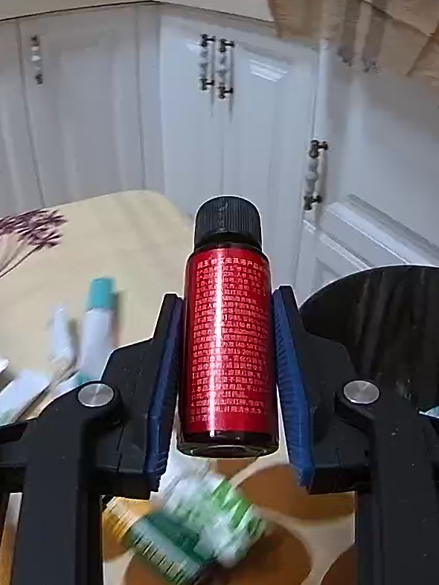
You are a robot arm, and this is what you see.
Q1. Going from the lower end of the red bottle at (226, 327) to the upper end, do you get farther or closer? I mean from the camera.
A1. Farther.

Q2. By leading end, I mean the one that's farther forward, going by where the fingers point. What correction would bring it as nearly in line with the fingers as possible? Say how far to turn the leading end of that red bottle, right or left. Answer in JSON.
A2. {"turn": "none", "degrees": 0}

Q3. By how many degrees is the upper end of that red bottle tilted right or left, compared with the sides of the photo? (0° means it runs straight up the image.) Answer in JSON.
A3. {"direction": "none", "degrees": 0}

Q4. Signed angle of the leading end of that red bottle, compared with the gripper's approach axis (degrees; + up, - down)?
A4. 31

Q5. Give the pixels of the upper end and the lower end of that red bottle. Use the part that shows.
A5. (226, 196) and (227, 456)

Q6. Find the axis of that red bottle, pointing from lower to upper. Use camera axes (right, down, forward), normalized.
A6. (0.01, -0.86, 0.52)

